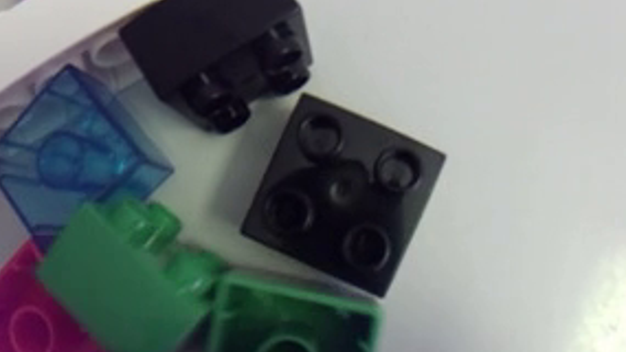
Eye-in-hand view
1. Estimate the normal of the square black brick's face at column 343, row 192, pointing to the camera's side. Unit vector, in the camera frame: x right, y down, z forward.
(-0.03, -0.07, -1.00)
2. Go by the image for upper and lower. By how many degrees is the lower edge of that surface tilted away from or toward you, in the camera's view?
2 degrees toward me.
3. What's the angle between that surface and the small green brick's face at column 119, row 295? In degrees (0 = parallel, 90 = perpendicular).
3 degrees.
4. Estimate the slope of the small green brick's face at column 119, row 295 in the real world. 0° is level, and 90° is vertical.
4 degrees.
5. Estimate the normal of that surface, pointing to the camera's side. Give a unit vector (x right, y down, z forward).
(0.01, -0.10, -1.00)
